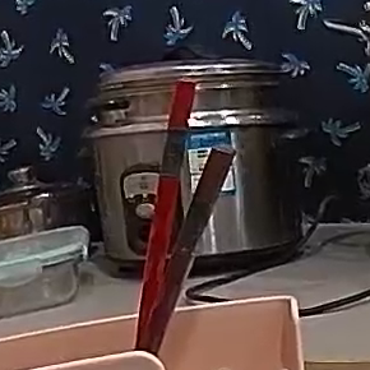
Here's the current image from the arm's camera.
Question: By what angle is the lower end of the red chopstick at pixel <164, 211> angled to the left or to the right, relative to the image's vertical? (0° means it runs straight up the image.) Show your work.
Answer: Ends: lower <142, 345>; upper <188, 79>
Result: 10° to the left

